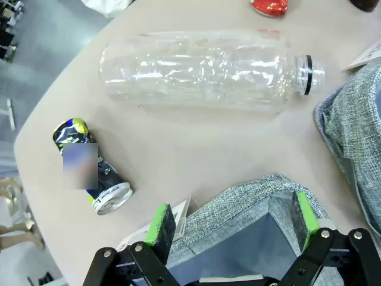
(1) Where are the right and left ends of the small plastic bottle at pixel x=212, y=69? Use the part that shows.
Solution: x=323, y=81 and x=100, y=71
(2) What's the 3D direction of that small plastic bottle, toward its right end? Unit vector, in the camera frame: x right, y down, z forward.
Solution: [0.98, 0.08, -0.17]
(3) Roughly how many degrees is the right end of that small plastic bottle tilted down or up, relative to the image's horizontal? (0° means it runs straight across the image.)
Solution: 3° down
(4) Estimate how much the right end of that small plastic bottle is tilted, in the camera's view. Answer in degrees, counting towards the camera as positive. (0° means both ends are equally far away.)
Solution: 6
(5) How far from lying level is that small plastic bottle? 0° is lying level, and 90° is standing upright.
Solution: 7°
